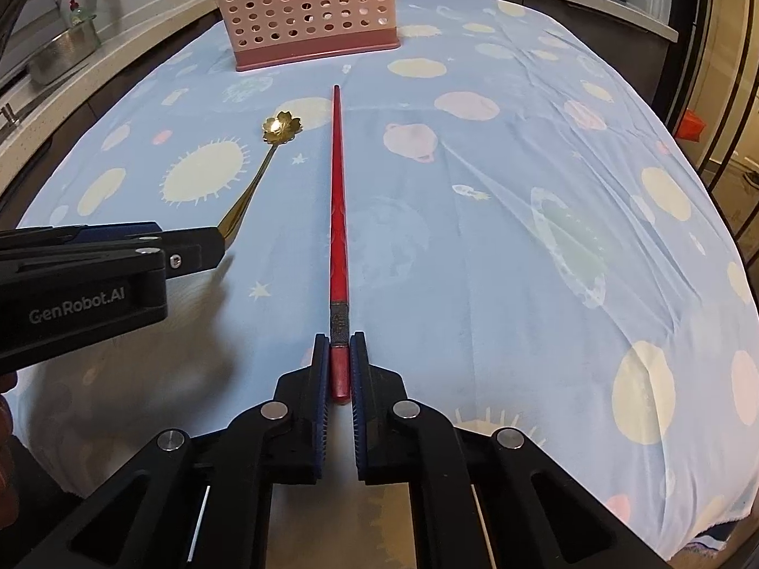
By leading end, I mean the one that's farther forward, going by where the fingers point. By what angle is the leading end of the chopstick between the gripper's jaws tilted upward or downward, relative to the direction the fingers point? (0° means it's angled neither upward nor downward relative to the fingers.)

39 degrees up

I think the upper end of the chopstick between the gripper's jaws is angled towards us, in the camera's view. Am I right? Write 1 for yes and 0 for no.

0

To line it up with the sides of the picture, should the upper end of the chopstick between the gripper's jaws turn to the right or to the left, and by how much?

Turn it 1 degree right

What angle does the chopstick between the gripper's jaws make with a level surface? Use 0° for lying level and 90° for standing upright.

1 degree

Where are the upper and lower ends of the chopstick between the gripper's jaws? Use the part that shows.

column 337, row 85 and column 340, row 404

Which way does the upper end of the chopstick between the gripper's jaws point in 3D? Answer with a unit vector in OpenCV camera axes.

(-0.08, -0.84, 0.53)

